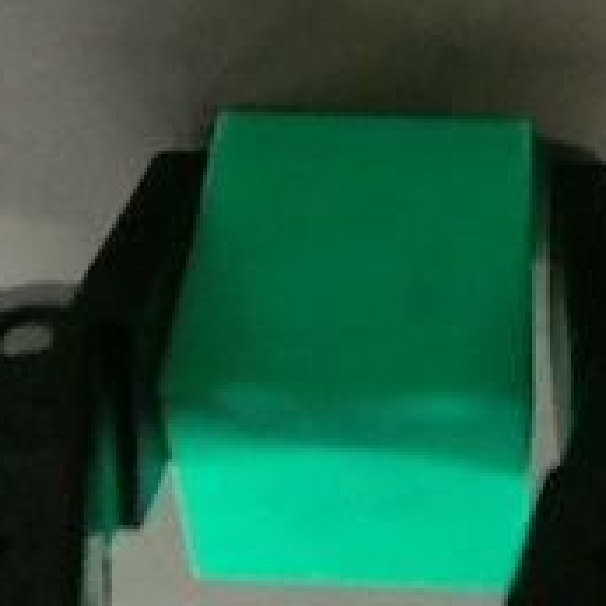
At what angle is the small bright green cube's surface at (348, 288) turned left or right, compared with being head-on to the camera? 3° left
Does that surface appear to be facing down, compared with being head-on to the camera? No
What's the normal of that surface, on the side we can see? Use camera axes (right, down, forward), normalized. (-0.07, -0.46, -0.89)
